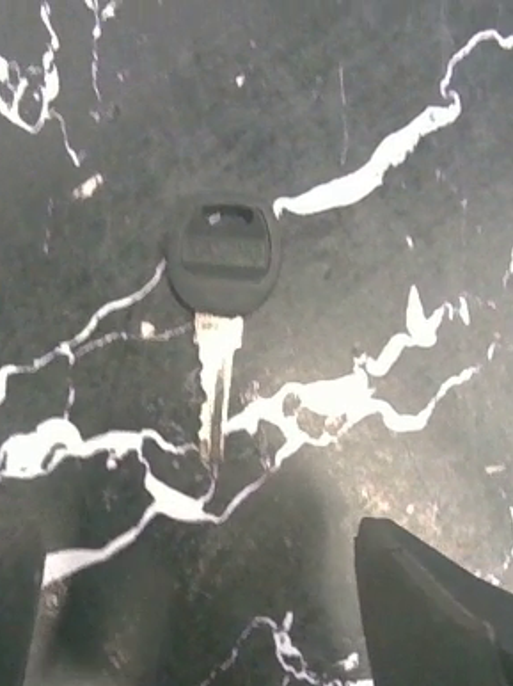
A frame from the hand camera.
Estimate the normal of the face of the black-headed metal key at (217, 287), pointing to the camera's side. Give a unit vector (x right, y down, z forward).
(0.04, -0.13, -0.99)
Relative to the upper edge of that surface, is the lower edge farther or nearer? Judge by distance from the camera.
Nearer
